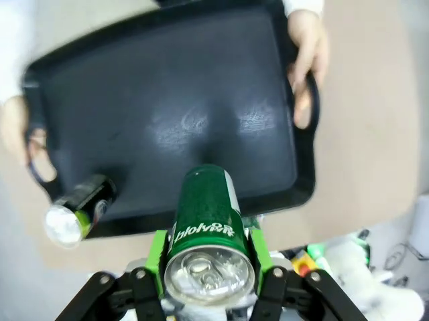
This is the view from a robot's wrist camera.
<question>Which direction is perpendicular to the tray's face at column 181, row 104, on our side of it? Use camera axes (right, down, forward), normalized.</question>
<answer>x=-0.01, y=0.22, z=-0.98</answer>
